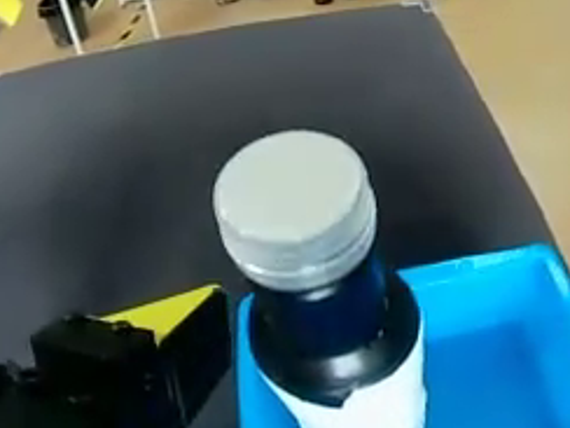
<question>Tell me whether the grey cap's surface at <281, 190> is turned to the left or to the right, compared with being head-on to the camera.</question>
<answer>left</answer>
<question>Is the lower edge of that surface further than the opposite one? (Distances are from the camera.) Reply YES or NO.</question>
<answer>NO</answer>
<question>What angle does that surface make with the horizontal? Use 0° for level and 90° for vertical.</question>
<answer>9°</answer>
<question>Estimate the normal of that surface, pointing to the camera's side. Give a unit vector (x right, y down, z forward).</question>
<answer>x=-0.22, y=-0.52, z=-0.83</answer>
